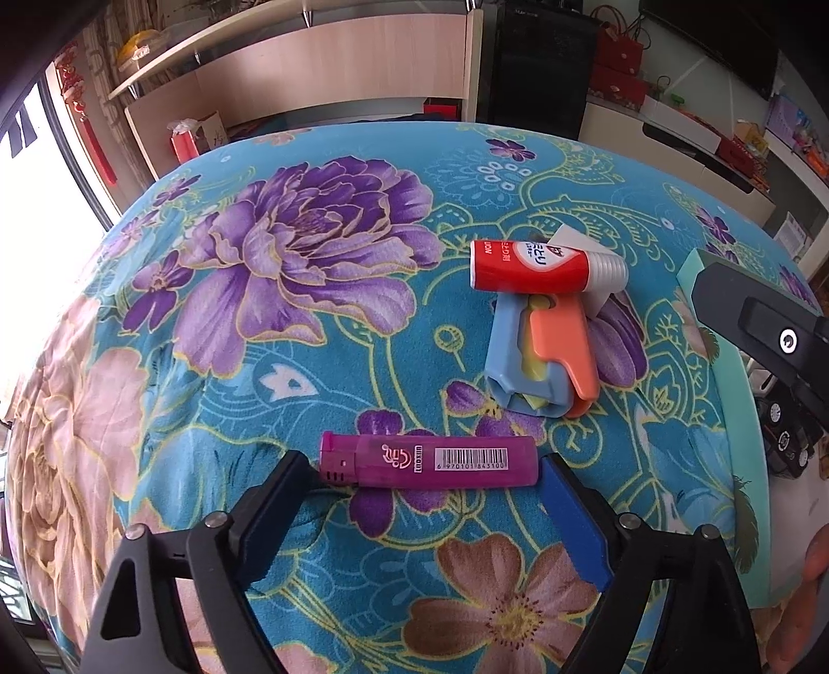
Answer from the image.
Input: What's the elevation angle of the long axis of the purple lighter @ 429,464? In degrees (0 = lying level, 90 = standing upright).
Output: 1 degree
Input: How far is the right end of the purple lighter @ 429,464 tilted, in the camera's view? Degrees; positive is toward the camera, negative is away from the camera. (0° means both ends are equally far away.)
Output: -3
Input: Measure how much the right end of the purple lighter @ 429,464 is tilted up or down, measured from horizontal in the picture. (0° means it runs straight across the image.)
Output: 1 degree up
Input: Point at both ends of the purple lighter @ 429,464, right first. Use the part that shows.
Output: 538,459 and 319,461
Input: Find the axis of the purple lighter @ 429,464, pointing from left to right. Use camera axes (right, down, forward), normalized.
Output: x=1.00, y=0.01, z=0.00
